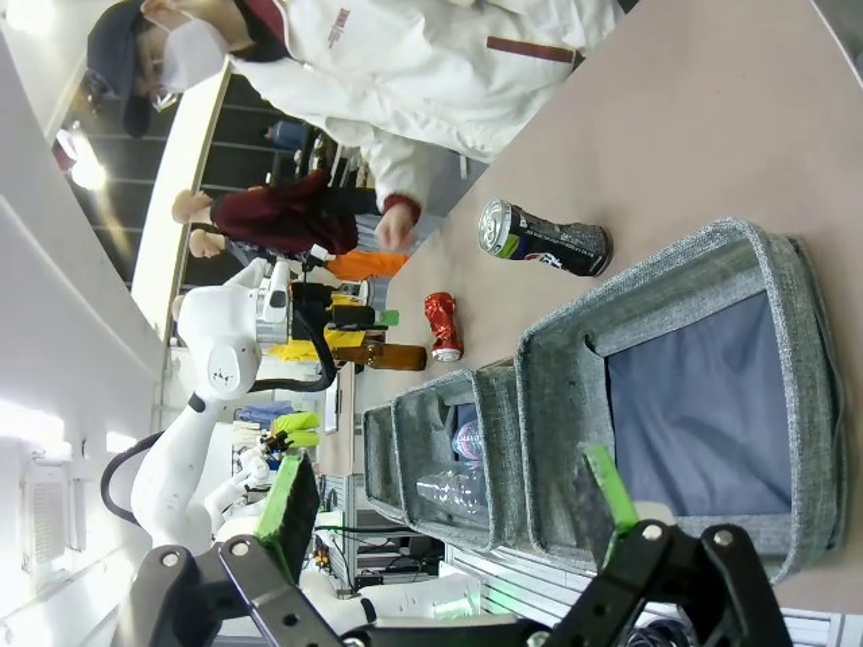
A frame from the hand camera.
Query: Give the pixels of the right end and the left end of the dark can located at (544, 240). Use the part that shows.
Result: (610, 258) and (478, 224)
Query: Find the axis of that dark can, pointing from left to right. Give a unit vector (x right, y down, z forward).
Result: x=0.95, y=0.16, z=0.26
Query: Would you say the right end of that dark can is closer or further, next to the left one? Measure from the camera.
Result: Further.
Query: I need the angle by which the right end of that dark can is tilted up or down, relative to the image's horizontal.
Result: 14° down.
